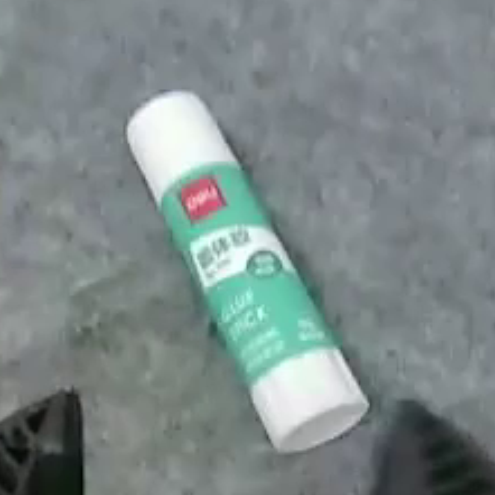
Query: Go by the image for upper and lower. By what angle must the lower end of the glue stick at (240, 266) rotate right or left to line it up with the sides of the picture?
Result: turn it 28 degrees left
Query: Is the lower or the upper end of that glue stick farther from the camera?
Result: upper
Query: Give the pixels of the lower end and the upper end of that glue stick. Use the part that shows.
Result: (331, 438) and (152, 99)
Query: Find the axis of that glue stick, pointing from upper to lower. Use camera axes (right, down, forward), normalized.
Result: (0.41, 0.76, -0.50)
